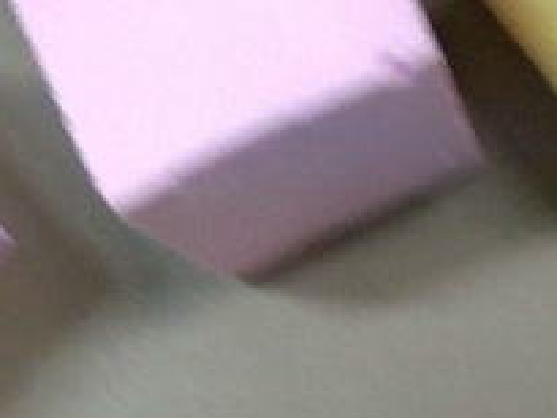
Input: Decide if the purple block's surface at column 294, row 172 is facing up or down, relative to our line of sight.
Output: down
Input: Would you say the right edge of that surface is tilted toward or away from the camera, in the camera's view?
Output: away
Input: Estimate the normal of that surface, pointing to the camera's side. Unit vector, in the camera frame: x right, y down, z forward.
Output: (0.35, 0.87, -0.36)
